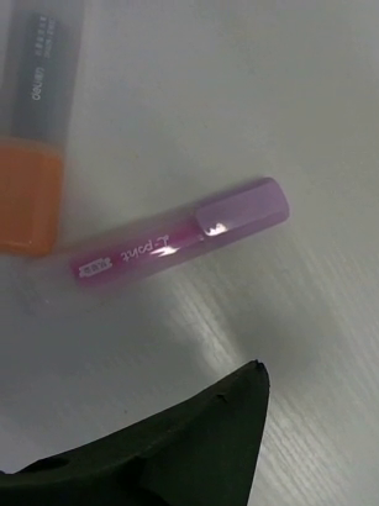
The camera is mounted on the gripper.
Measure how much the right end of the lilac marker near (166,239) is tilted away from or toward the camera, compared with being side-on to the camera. Away by 1 deg
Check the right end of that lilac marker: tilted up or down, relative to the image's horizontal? Up
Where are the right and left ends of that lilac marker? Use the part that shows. (284,195) and (26,293)
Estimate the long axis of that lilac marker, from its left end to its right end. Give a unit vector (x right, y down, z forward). [0.91, -0.40, 0.04]
